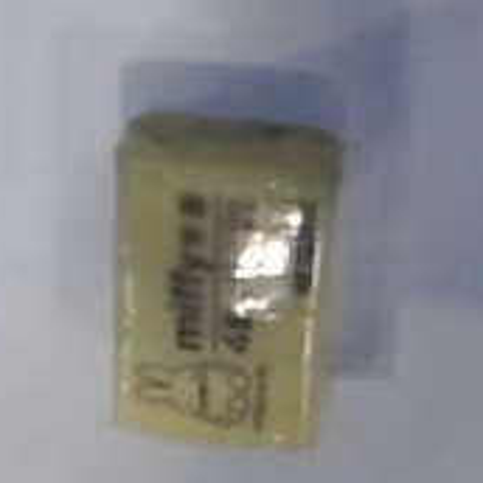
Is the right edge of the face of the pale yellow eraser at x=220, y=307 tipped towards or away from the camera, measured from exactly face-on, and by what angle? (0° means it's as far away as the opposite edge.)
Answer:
11 degrees towards
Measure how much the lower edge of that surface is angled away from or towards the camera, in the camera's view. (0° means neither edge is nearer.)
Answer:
30 degrees away
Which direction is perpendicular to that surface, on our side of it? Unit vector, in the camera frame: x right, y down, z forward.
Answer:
(-0.15, 0.45, -0.88)
